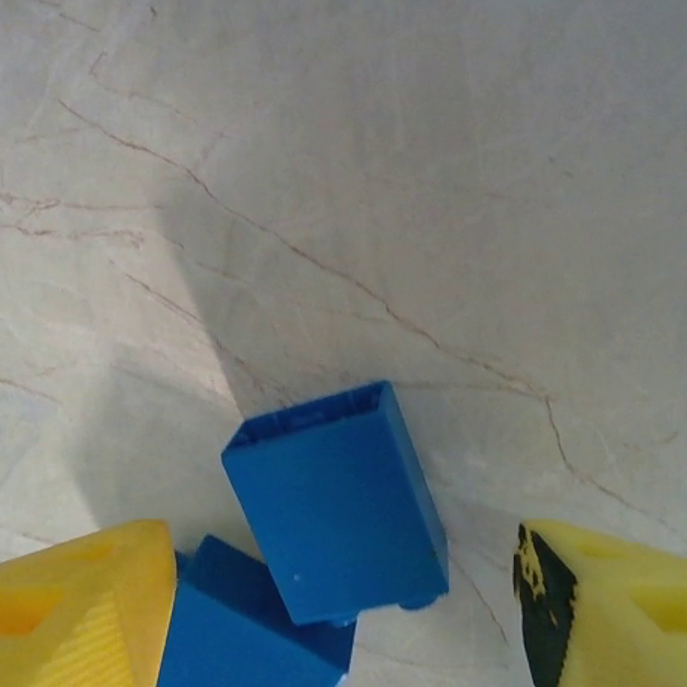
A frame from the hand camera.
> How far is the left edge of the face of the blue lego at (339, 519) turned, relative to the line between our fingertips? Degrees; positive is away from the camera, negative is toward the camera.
7
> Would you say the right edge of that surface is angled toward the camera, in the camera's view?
yep
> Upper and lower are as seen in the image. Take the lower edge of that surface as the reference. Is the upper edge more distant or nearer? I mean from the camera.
nearer
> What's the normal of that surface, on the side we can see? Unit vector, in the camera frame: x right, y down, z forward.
[-0.12, 0.29, -0.95]
